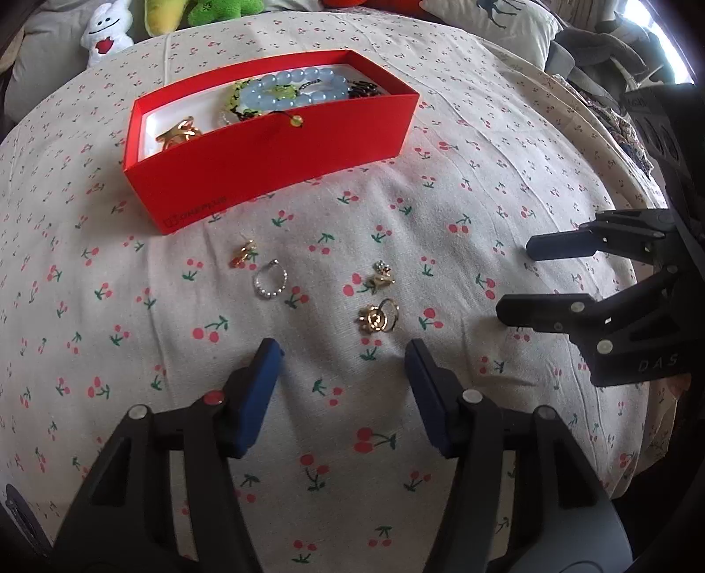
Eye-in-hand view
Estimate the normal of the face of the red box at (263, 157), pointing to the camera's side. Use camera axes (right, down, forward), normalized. x=0.49, y=0.82, z=-0.30
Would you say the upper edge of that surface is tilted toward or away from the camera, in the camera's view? Toward the camera.
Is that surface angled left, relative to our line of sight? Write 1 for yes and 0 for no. 0
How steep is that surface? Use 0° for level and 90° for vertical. 90 degrees.
